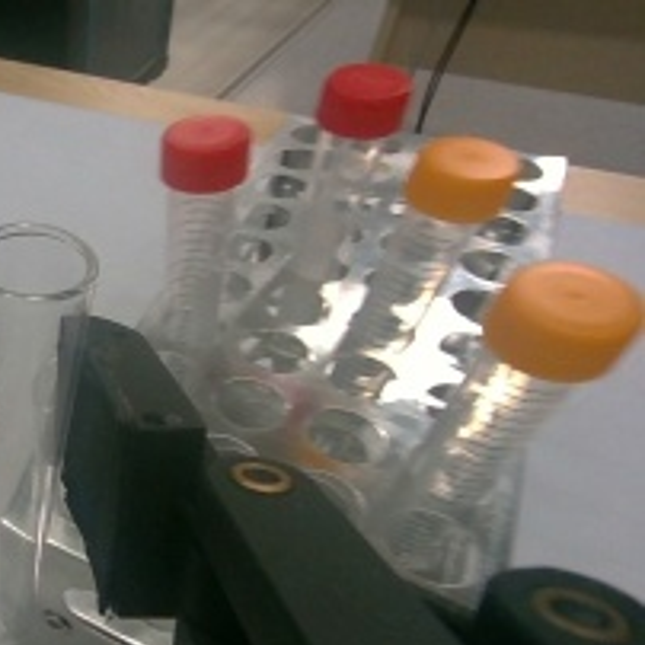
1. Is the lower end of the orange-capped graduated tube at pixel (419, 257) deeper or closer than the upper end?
Deeper.
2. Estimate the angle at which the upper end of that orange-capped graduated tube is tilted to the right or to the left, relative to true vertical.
To the right by 2 deg.
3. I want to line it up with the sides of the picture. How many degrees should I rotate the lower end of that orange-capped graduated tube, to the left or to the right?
Turn it to the right by 28 deg.
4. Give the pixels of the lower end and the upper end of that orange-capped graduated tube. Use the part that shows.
(364, 363) and (481, 139)
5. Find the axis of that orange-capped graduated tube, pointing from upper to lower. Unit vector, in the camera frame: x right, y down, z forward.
[-0.23, 0.65, 0.73]
